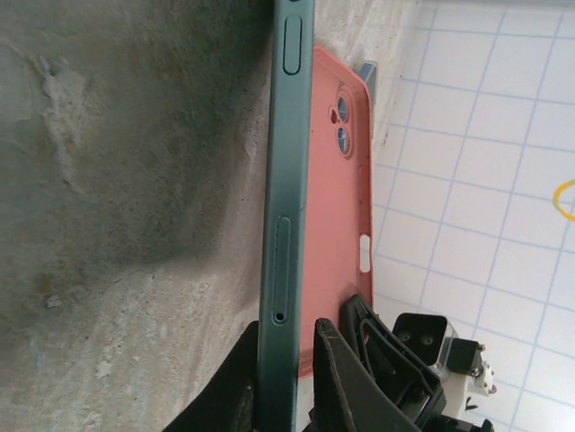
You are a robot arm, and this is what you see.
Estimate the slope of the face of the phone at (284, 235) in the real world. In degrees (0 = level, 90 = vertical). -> 70°
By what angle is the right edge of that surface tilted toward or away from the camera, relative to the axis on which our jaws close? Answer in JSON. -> {"direction": "away", "degrees": 2}
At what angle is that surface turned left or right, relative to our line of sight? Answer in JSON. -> {"direction": "right", "degrees": 1}
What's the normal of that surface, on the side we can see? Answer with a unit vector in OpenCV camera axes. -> x=0.02, y=-0.04, z=-1.00
